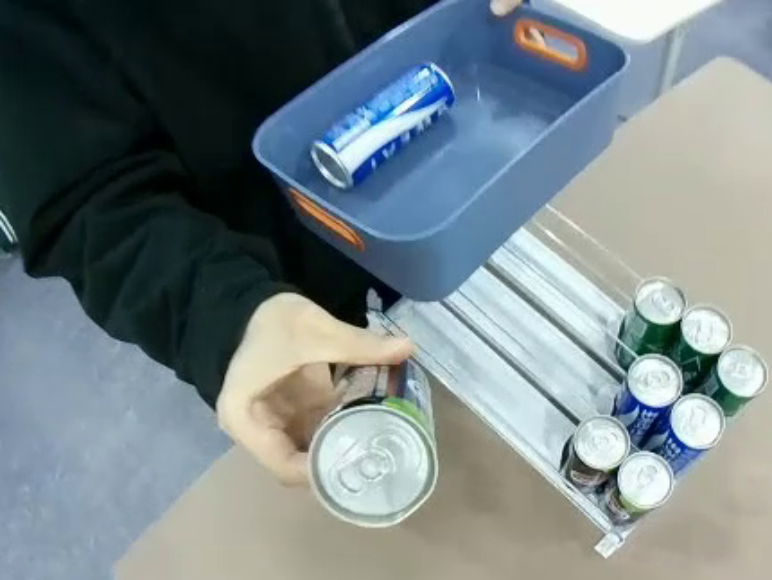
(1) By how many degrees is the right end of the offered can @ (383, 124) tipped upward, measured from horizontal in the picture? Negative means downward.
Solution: 37
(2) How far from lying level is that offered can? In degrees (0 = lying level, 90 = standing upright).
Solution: 1°
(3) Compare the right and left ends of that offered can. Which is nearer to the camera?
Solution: Left
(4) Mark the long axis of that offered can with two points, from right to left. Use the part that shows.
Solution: (448, 78) and (320, 173)
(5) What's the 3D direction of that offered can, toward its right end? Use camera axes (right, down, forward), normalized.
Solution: x=0.71, y=-0.65, z=0.26
